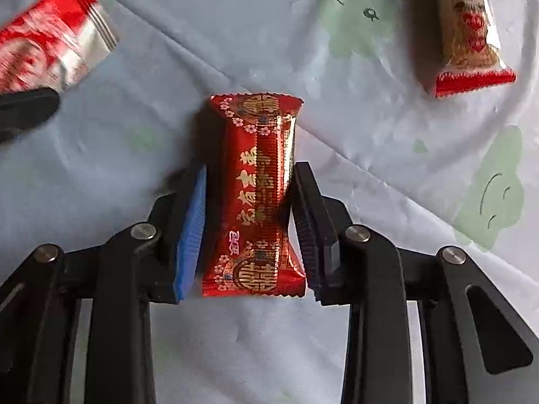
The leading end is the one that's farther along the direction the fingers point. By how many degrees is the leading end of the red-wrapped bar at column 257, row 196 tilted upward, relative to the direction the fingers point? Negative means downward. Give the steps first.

Ends: upper column 263, row 93; lower column 251, row 299
Axis, lower to upper (right, down, forward): [0.05, -1.00, -0.01]
Fingers: [-0.07, -0.58, 0.81]
Result: 55

